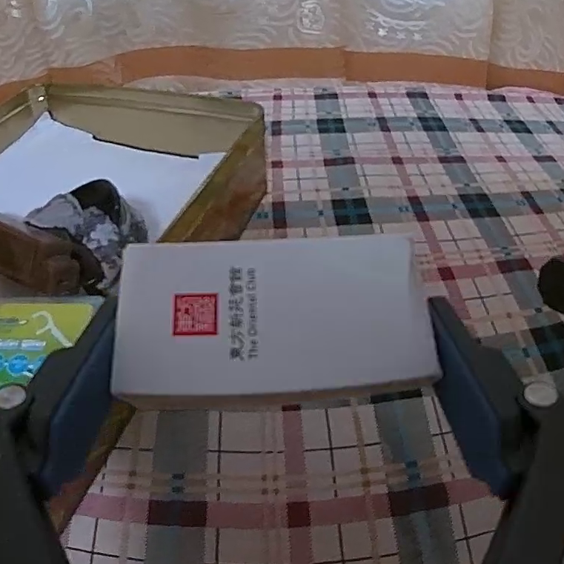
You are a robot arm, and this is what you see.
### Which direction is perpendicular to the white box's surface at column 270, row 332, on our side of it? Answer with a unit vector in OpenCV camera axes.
x=-0.03, y=-0.44, z=-0.90

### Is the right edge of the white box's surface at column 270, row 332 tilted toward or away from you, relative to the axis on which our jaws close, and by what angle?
3 degrees toward

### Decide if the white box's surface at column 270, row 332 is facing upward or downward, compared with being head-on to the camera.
up

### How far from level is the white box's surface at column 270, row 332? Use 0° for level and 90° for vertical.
17 degrees

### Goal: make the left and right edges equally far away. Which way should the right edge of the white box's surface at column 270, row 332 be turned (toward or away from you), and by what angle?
turn it 3 degrees away from me

